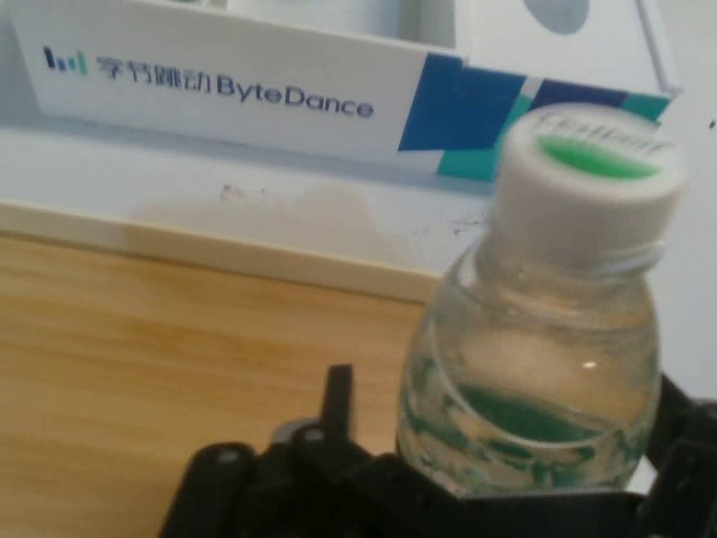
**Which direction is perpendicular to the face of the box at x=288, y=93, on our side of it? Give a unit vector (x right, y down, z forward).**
[-0.02, 0.84, -0.55]

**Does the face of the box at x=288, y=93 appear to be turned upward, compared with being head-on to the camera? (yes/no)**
no

